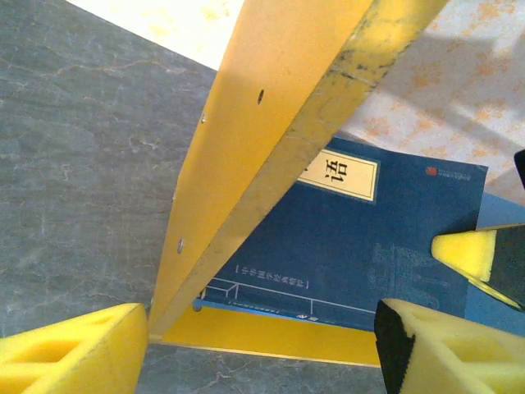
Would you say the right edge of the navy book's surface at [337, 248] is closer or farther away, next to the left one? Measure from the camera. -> farther away
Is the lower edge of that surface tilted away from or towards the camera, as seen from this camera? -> towards
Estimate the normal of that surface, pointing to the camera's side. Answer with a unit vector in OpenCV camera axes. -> x=0.25, y=-0.30, z=-0.92
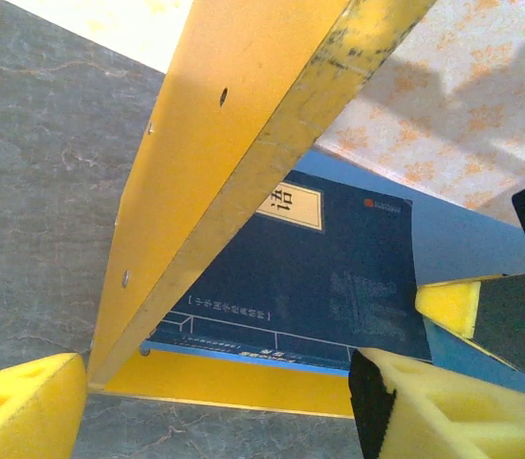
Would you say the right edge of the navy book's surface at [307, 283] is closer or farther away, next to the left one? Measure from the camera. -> farther away
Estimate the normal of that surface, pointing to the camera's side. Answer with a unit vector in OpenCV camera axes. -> x=0.49, y=-0.46, z=-0.74
